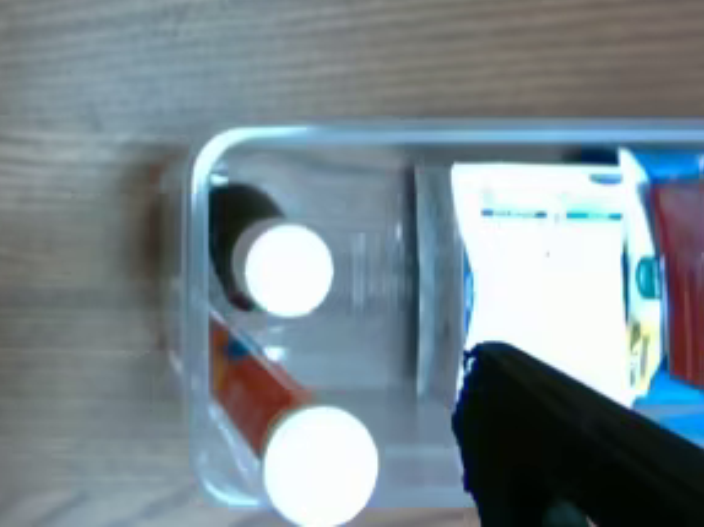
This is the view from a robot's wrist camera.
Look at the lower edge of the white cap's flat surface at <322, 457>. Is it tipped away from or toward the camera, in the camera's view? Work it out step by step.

Normal (right, down, forward): (0.38, 0.20, -0.91)
Result: away

